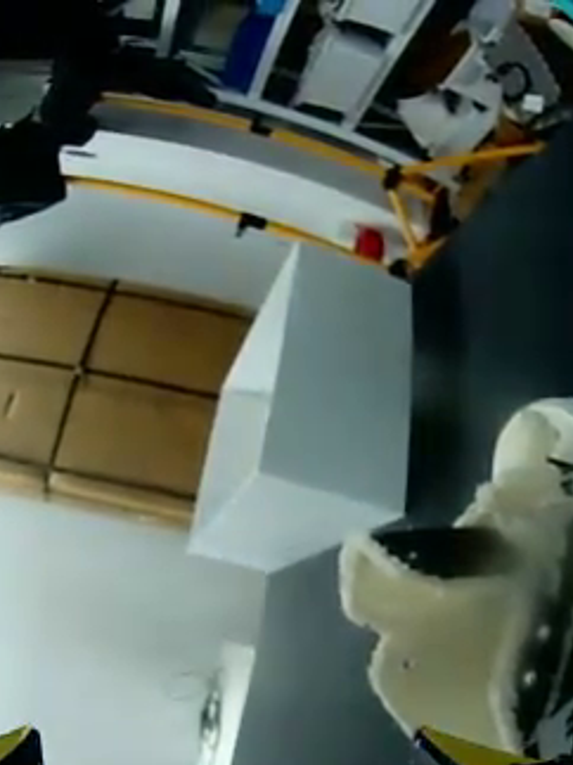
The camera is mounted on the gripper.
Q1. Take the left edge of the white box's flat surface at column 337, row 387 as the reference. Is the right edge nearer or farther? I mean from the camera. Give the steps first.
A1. Normal (right, down, forward): [0.36, -0.47, -0.81]
Result: farther

